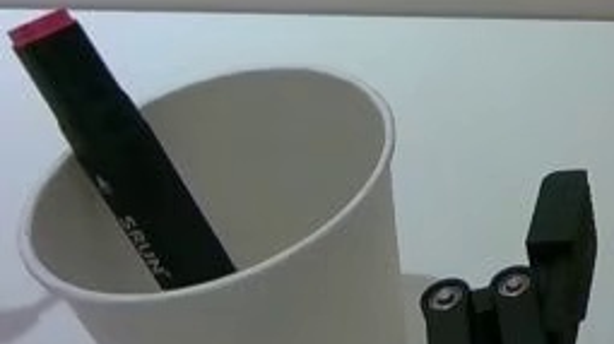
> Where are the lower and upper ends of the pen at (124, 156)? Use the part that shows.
(210, 287) and (34, 20)
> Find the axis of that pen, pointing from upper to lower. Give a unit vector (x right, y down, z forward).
x=0.50, y=0.83, z=0.24
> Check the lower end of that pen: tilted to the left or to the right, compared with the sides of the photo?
right
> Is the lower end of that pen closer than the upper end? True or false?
false
